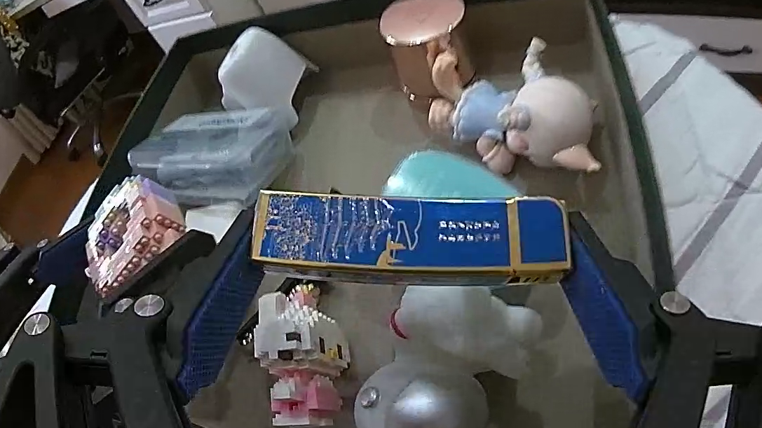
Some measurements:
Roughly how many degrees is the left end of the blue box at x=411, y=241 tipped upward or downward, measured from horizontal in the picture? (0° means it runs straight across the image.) 3° upward
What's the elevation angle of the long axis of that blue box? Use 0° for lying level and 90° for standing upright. 17°
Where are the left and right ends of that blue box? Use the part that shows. x=253, y=227 and x=570, y=243
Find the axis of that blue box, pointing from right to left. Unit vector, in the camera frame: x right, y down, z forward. [-1.00, -0.06, 0.05]
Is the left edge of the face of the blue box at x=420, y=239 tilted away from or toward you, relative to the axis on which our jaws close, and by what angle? 1° toward me
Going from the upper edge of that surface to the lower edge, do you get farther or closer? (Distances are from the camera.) Closer
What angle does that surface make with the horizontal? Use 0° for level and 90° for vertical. 18°
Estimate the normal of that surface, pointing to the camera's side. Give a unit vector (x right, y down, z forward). [-0.03, -0.38, -0.92]
